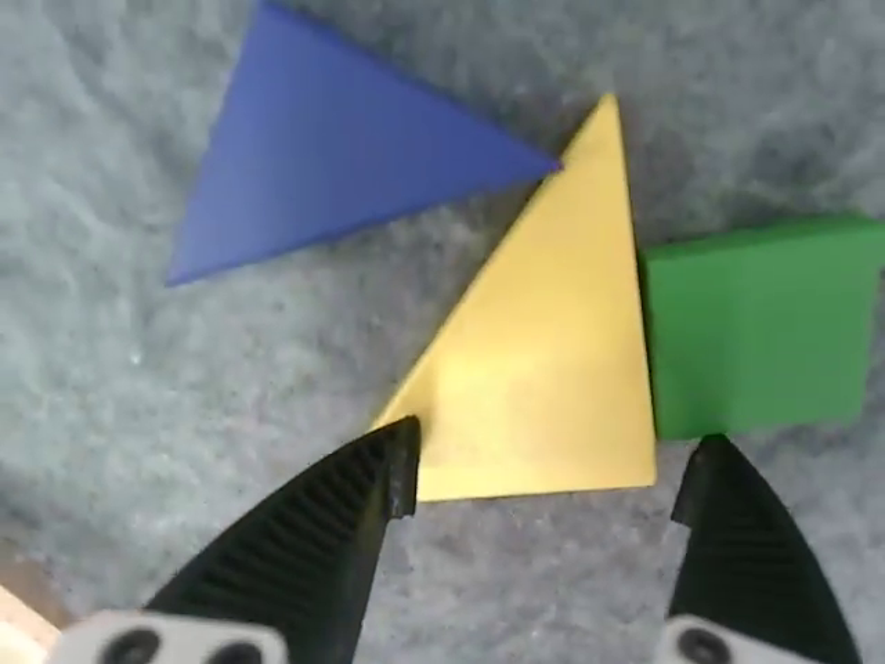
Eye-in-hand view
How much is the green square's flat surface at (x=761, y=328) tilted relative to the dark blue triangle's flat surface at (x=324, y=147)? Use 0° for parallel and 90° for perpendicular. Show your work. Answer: Normal (right, down, forward): x=-0.10, y=0.50, z=-0.86
Other normal: x=-0.07, y=0.44, z=-0.89
Result: 4 degrees.
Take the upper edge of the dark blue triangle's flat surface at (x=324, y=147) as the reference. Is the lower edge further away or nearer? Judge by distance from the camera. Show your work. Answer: Normal (right, down, forward): x=-0.07, y=0.44, z=-0.89
Result: Further away.
